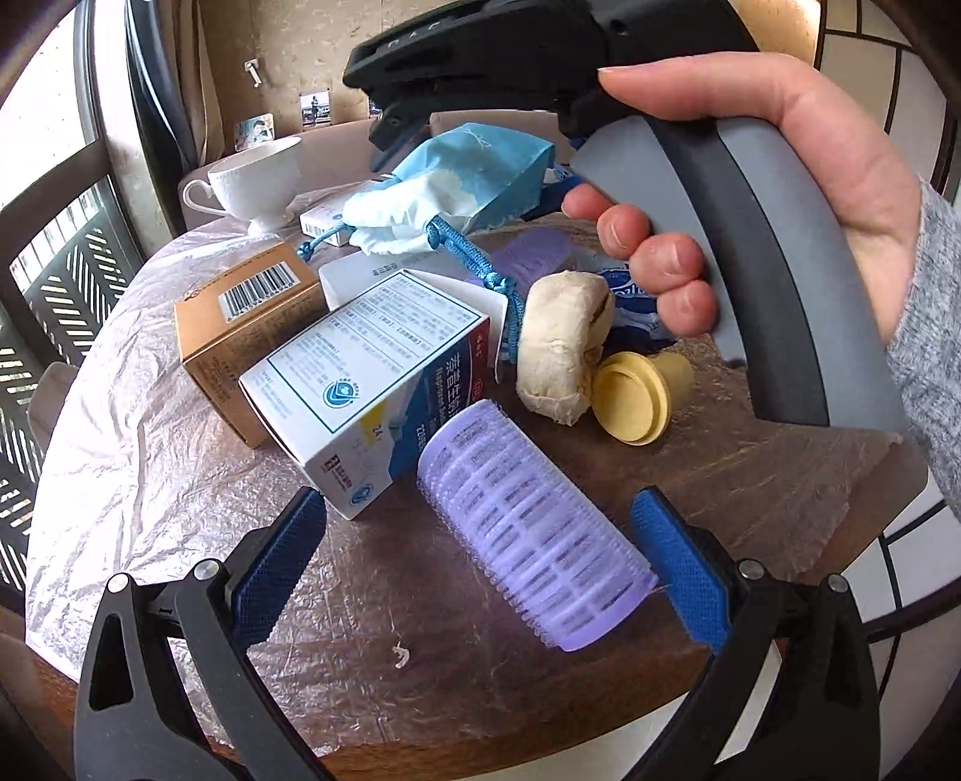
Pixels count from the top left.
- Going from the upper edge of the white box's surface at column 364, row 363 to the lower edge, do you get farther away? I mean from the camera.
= no
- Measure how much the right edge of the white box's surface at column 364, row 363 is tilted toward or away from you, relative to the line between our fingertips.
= away by 1 degree
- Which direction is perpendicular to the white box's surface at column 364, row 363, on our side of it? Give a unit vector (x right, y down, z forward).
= [0.03, -0.60, -0.80]
